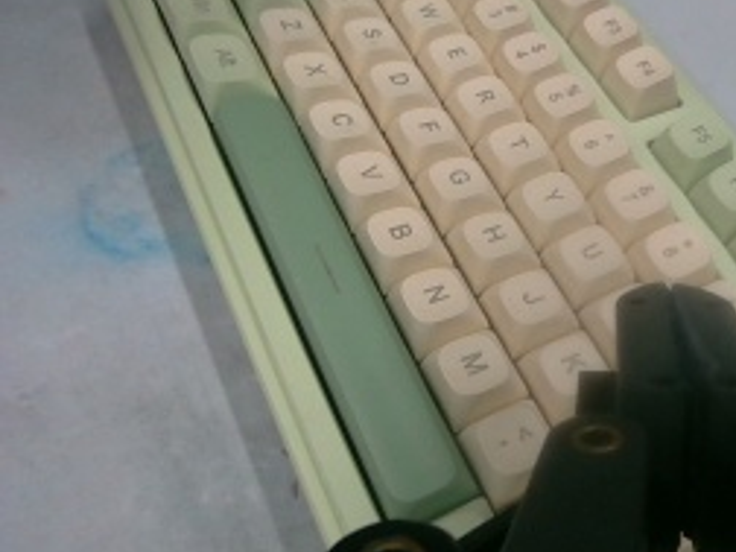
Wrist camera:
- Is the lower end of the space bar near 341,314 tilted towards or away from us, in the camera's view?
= towards
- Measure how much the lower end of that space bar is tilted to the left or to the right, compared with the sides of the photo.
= 26 degrees right
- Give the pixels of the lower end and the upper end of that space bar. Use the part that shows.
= 439,515 and 234,87
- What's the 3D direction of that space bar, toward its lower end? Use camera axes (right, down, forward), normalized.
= x=0.35, y=0.76, z=-0.55
